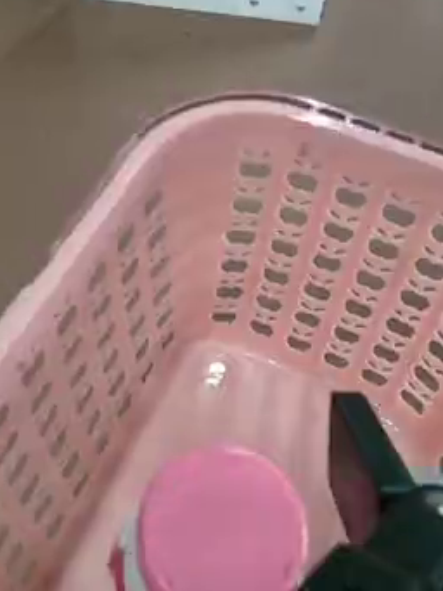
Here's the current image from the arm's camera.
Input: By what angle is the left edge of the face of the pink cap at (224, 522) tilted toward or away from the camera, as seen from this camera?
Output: 7 degrees toward
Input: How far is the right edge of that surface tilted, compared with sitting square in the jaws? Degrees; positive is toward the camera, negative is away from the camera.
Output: -5
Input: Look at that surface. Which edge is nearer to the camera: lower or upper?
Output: lower
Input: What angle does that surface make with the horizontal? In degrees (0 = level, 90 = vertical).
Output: 8 degrees
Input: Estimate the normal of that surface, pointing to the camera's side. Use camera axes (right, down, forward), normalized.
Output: x=0.11, y=-0.64, z=-0.76
